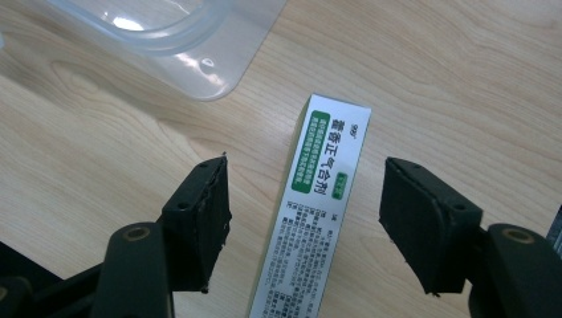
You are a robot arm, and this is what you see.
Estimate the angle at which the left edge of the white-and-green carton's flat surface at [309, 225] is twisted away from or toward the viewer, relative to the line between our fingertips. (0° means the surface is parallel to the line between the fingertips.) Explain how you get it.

Normal (right, down, forward): (-0.01, -0.07, -1.00)
Line between the fingertips: (1.00, 0.01, 0.01)
Result: 1° away

